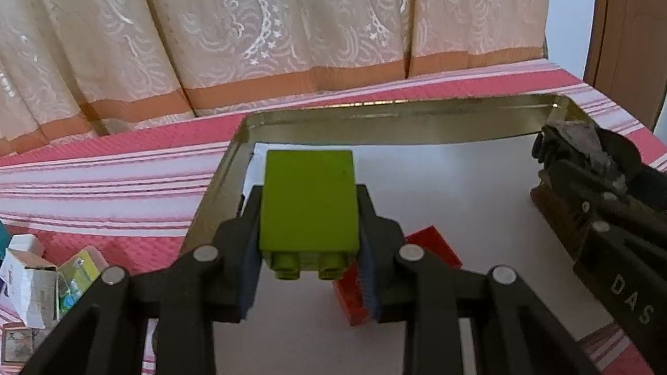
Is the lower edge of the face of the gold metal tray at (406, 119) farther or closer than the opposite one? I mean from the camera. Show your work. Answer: Normal (right, down, forward): (-0.02, 0.60, -0.80)
Result: farther
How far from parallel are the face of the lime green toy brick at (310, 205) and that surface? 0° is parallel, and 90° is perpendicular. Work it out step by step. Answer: Normal (right, down, forward): (0.03, -0.44, -0.90)
Other normal: (-0.02, 0.60, -0.80)
Result: 63 deg
